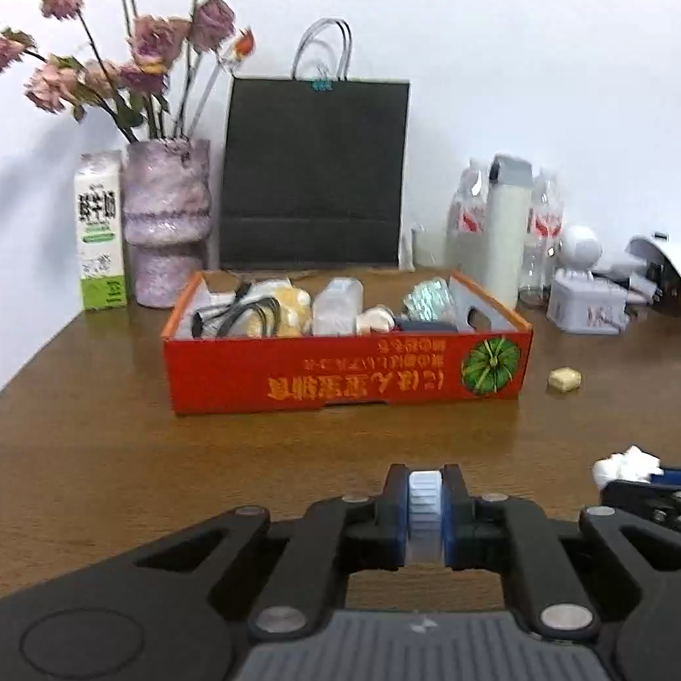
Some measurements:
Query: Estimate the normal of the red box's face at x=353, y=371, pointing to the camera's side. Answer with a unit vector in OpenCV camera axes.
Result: (0.12, 0.42, -0.90)
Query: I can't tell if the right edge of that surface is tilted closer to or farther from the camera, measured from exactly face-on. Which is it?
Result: farther
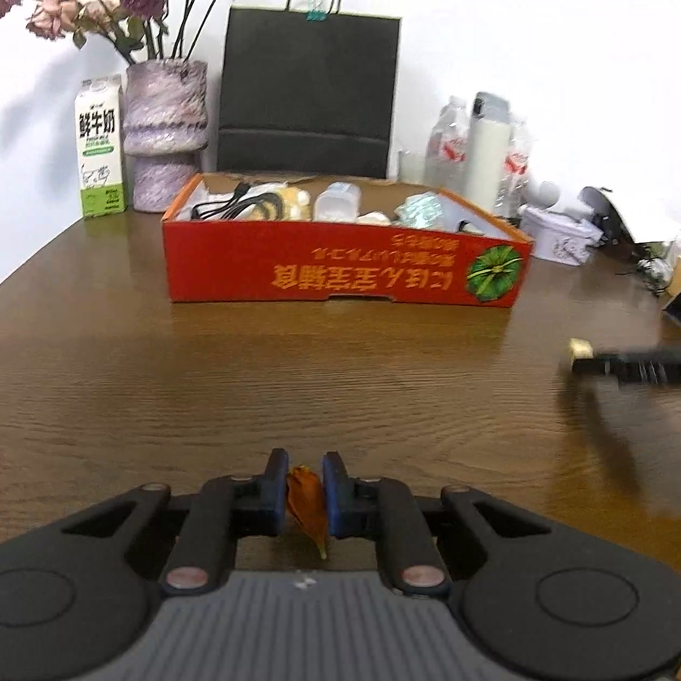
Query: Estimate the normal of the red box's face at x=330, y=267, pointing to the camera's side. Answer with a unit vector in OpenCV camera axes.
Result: (0.18, 0.60, -0.78)
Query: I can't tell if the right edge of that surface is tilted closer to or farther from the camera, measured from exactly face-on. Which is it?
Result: farther
